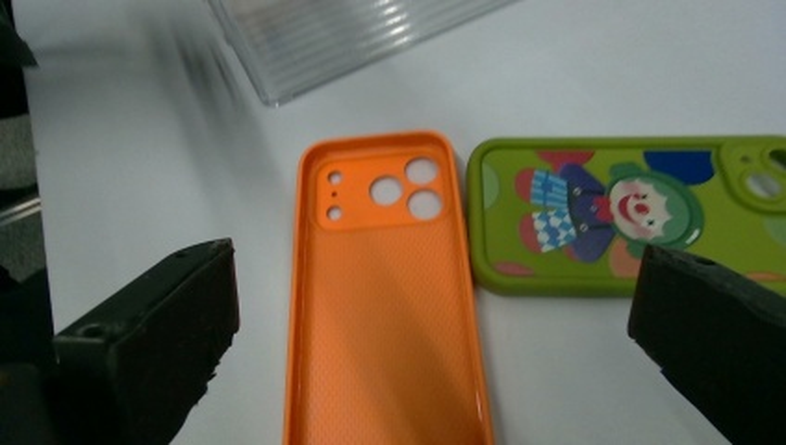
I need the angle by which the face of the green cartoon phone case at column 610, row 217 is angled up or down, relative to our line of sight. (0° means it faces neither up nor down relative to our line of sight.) up by 30 degrees
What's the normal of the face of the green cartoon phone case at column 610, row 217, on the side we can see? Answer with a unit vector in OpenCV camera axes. x=-0.11, y=-0.46, z=-0.88
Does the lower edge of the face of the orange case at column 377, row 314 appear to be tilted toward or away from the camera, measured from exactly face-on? toward
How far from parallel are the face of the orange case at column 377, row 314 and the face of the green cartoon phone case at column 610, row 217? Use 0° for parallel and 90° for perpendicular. 1 degree
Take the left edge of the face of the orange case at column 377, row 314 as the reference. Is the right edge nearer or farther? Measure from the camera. nearer
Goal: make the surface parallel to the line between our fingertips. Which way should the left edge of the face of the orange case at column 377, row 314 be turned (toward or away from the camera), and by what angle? turn it toward the camera by 7 degrees
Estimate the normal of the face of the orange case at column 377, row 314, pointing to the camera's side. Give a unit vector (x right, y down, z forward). x=-0.12, y=-0.45, z=-0.88
